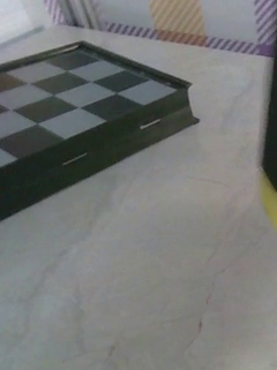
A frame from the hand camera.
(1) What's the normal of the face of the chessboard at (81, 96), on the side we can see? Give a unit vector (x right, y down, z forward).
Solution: x=-0.24, y=-0.81, z=-0.54
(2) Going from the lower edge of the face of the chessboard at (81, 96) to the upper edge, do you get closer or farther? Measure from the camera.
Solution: farther
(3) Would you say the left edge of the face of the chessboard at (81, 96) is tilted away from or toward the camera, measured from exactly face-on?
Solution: away from the camera
